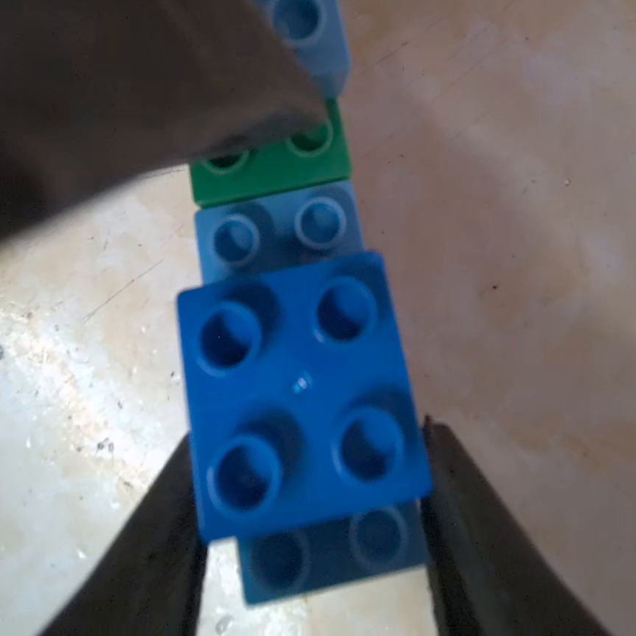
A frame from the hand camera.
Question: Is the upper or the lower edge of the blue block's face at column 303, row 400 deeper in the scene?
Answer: The lower edge.

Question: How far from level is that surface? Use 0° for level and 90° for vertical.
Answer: 3 deg.

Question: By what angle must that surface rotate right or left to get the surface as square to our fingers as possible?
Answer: Turn it 2 deg right.

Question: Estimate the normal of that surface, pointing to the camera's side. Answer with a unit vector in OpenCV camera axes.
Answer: x=-0.01, y=0.09, z=-1.00

